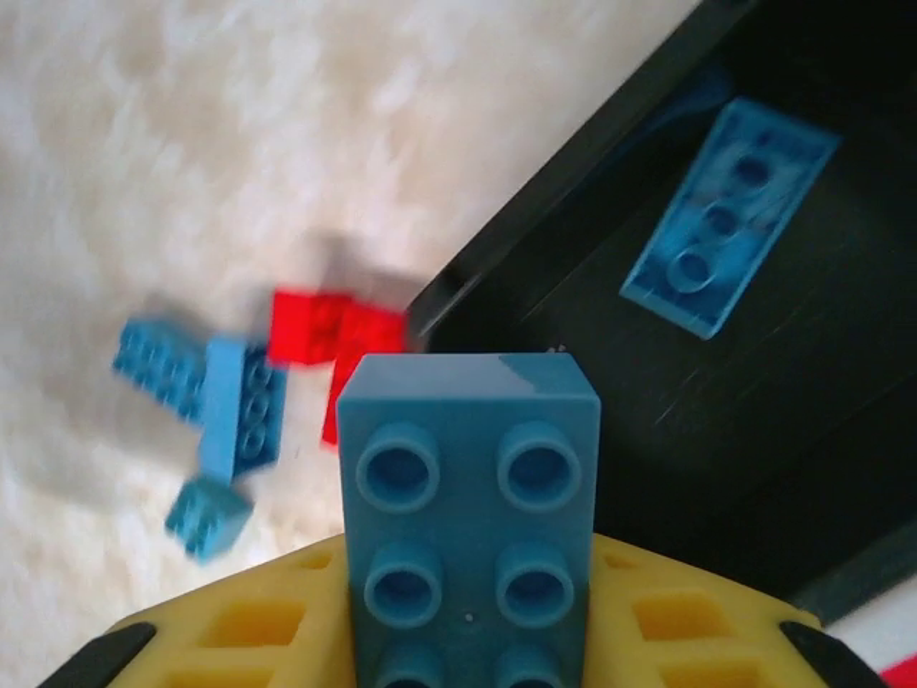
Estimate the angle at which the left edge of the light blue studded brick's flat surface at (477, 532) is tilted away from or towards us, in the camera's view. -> 0 degrees
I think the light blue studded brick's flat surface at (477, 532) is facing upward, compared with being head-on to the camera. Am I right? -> no
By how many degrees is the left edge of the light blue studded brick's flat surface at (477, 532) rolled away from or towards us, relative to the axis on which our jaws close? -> away by 2 degrees
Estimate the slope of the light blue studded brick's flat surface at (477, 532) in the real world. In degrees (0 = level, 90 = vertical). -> 22 degrees
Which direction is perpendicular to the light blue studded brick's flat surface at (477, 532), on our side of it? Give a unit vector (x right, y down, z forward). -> (-0.02, 0.18, -0.98)
